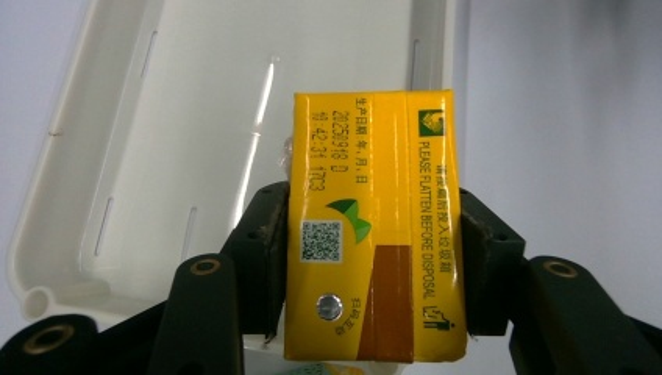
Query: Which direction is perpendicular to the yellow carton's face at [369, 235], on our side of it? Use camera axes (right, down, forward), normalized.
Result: x=-0.04, y=-0.22, z=-0.98
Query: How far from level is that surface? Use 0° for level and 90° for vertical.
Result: 4°
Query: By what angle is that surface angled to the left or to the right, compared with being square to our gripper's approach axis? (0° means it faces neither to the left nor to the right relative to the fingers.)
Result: Left by 3°
